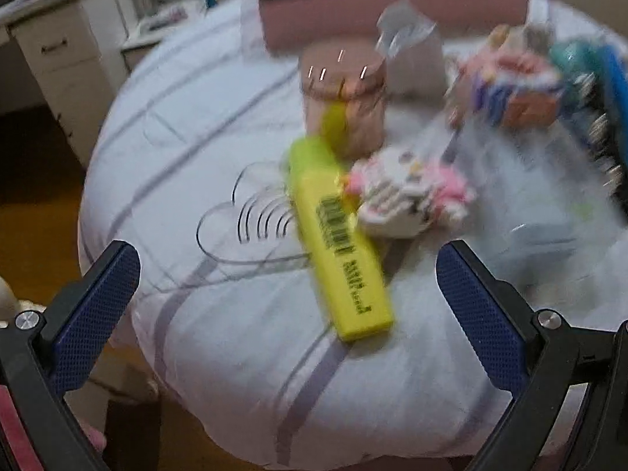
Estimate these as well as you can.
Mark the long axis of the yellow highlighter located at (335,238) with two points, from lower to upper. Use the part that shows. (371,335) and (297,139)
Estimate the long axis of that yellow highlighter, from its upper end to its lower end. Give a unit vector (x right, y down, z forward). x=0.28, y=0.83, z=-0.47
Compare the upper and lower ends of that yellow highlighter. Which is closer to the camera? Lower.
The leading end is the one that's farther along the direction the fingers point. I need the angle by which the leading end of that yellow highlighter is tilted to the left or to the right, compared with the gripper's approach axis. Left by 15 deg.
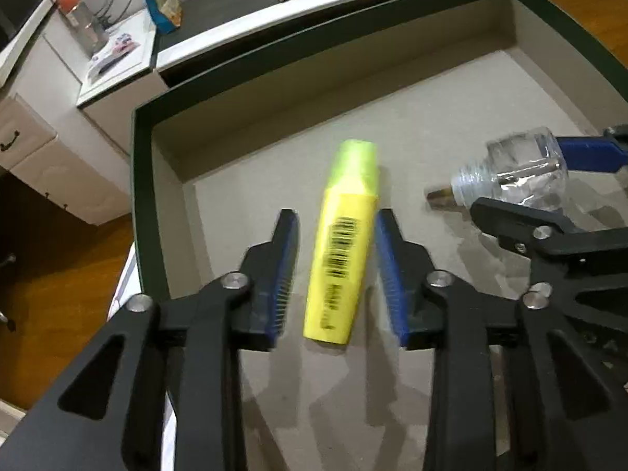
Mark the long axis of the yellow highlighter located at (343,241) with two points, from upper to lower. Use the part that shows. (359,140) and (324,341)
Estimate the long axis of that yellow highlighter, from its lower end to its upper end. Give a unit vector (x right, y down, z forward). x=0.19, y=-0.97, z=0.18
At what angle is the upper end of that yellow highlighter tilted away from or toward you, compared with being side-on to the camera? Away by 11 deg.
